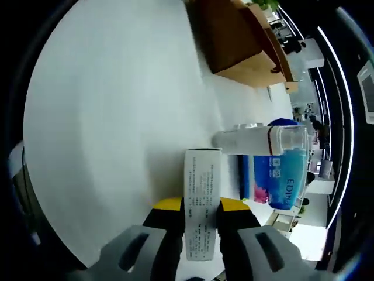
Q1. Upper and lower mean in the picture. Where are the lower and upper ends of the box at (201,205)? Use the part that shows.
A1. (198,261) and (203,148)

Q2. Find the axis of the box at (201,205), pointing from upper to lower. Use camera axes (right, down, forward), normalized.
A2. (-0.04, 0.99, -0.15)

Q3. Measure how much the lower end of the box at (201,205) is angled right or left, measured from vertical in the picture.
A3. 3 degrees left

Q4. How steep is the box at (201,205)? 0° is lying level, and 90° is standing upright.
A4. 4 degrees

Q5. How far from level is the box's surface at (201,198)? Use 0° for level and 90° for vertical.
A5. 35 degrees

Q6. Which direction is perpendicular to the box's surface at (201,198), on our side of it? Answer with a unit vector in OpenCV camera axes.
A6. (-0.04, -0.15, -0.99)

